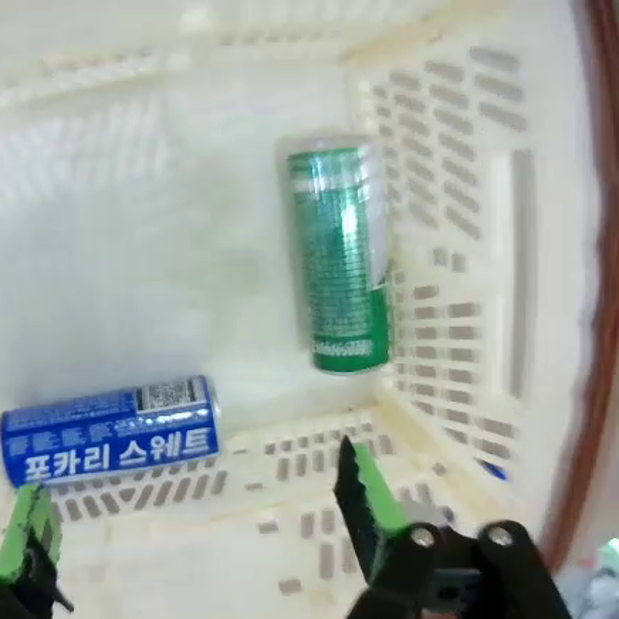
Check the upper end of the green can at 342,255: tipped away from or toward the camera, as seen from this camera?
toward the camera

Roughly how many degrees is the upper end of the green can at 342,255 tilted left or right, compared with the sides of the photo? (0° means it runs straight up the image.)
5° left

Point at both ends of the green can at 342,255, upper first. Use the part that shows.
328,137 and 349,372

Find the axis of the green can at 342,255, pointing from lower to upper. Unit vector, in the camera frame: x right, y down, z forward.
[-0.08, -0.96, -0.28]

